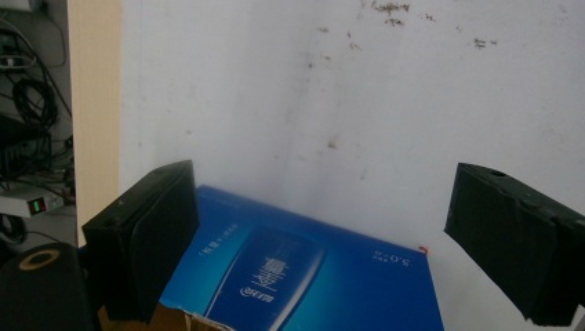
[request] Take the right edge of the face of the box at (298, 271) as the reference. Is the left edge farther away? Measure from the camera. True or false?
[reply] false
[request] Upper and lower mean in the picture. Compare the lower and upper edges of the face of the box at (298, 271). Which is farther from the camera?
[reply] upper
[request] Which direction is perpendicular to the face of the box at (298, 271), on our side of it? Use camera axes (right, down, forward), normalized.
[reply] x=0.21, y=-0.93, z=-0.30
